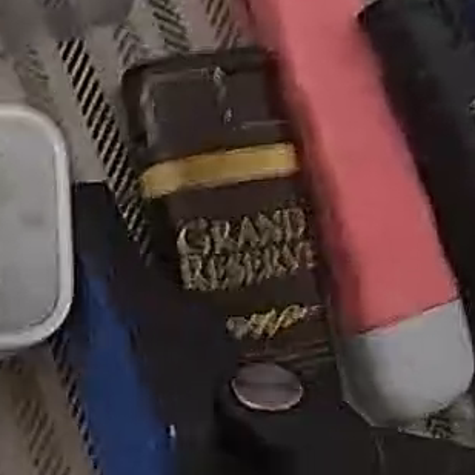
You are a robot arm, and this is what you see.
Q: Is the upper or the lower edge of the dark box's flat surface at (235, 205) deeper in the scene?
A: Upper.
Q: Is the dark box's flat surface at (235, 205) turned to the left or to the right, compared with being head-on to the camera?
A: Right.
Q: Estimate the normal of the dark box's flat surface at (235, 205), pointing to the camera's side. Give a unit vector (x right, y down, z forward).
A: (0.29, -0.22, -0.93)
